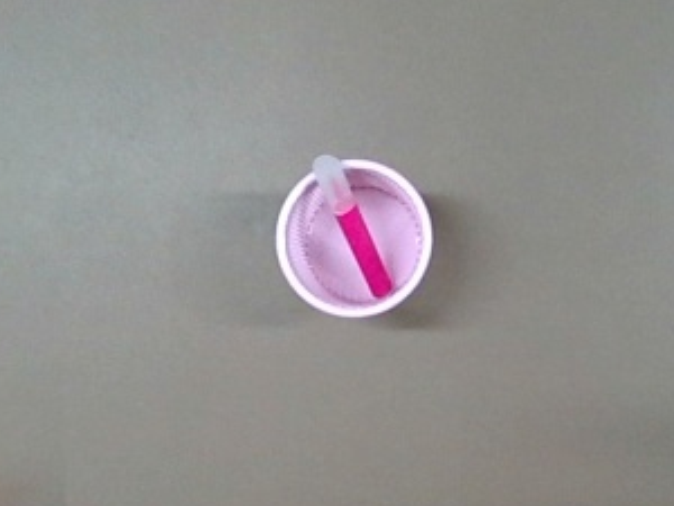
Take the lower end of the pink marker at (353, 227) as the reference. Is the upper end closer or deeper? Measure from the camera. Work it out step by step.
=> Ends: upper (320, 157); lower (385, 296)
Axis, lower to upper (right, down, forward): [-0.31, -0.60, -0.74]
Result: Closer.
